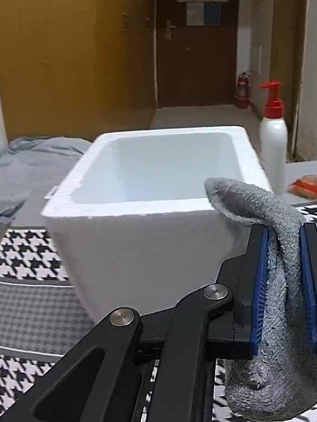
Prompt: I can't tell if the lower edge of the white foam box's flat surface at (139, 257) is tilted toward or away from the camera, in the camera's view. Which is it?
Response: away from the camera

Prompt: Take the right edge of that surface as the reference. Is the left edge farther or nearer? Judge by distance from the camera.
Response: farther

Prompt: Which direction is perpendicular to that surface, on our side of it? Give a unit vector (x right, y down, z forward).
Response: x=-0.10, y=0.54, z=-0.84

